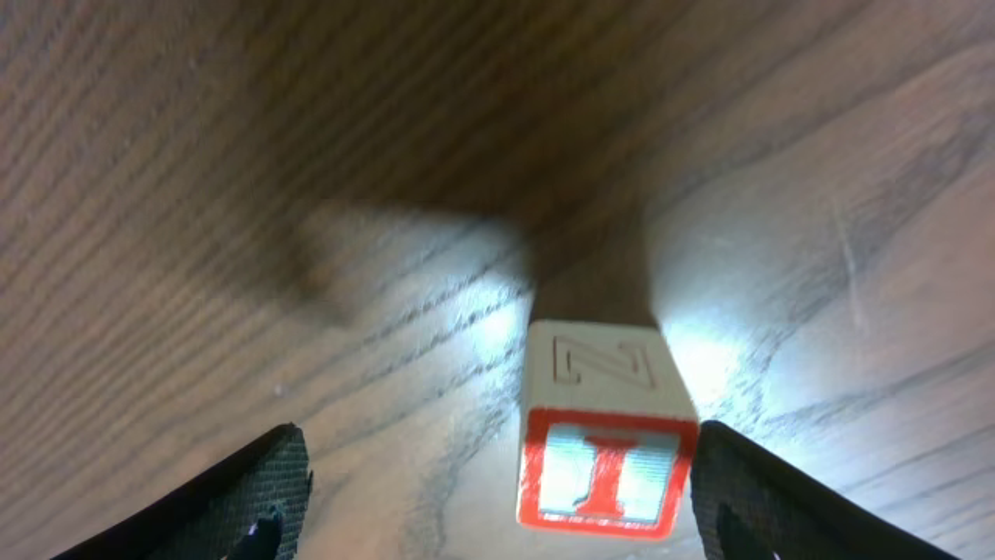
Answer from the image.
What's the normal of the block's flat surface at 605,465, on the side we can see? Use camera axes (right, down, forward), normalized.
(-0.06, 0.36, -0.93)

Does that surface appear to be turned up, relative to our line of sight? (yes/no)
No.

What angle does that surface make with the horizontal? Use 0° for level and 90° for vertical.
3 deg.

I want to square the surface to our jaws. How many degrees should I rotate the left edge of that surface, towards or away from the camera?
Turn it 4 deg towards the camera.

